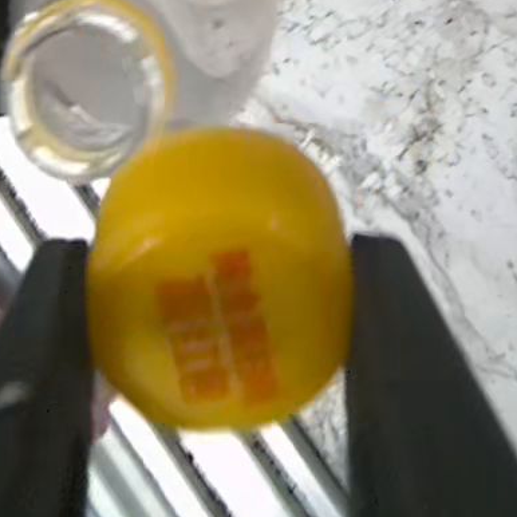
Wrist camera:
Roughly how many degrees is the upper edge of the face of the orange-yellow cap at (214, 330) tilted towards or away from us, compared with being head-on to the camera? towards us by 40°
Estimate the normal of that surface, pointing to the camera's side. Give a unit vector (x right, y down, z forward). [0.03, 0.60, -0.80]
